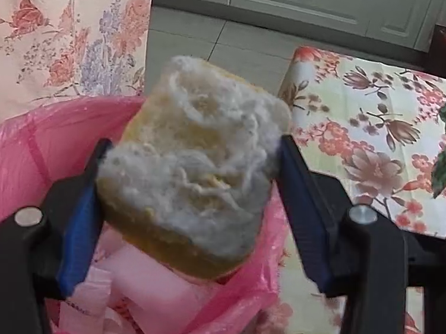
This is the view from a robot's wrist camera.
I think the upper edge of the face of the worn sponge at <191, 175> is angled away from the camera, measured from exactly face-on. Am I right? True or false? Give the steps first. Normal (right, down, forward): x=0.19, y=-0.30, z=-0.94
Result: true
